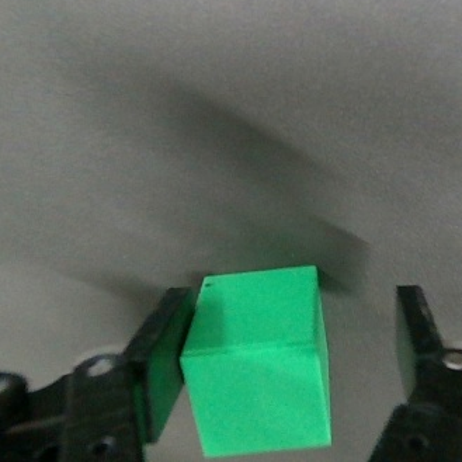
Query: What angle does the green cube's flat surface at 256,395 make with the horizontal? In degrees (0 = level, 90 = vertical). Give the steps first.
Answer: Normal (right, down, forward): [-0.13, 0.46, -0.88]
Up: [-0.13, 0.49, -0.86]
Result: 2°
